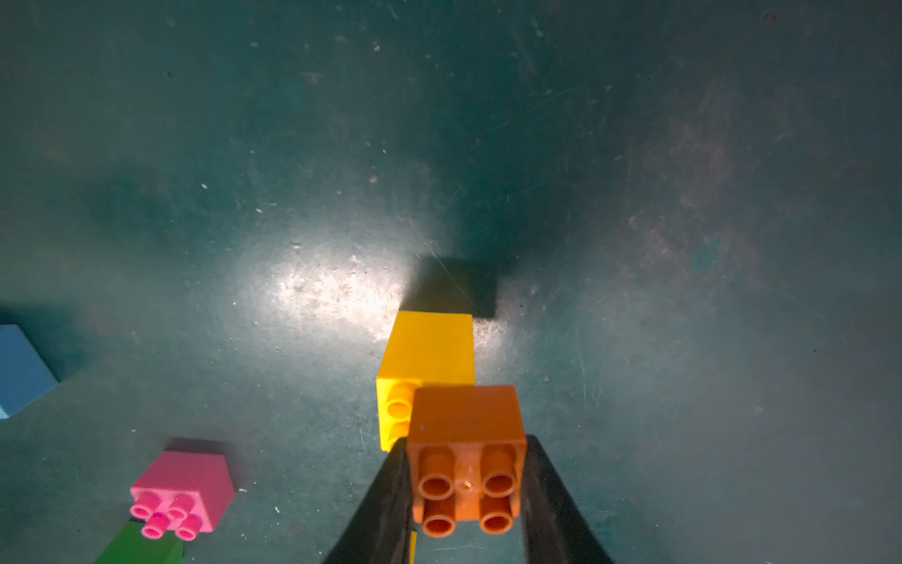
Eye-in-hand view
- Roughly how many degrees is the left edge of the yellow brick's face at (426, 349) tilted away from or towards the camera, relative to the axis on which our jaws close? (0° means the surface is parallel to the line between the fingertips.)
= Towards by 5°
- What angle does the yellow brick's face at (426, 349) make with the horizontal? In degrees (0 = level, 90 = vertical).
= 89°
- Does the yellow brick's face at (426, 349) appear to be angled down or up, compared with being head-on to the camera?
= Up
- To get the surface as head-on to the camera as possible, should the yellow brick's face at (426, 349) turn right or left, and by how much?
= Turn it left by 5°
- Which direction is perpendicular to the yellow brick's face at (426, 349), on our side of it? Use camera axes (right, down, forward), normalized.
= (0.09, -0.91, -0.42)
